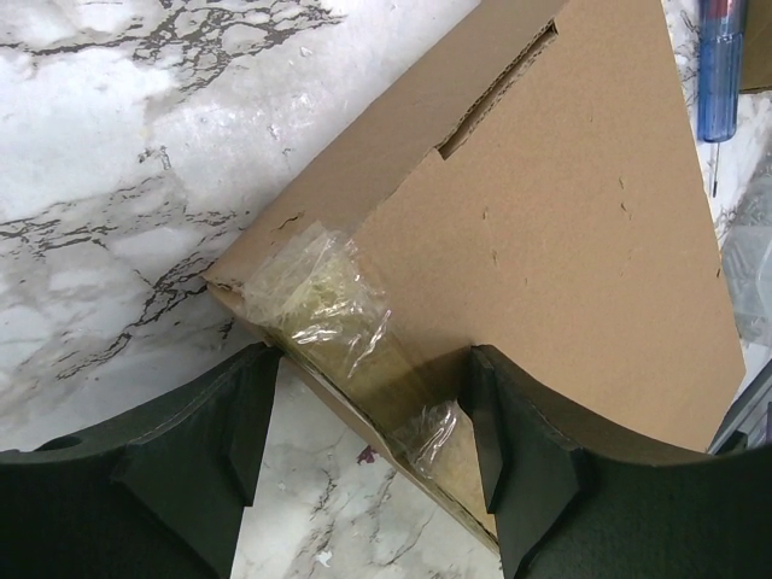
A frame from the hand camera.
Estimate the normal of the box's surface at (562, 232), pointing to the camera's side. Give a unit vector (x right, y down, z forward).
x=0.56, y=0.16, z=-0.81
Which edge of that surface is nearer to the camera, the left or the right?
the left edge
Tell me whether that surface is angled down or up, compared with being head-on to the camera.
down
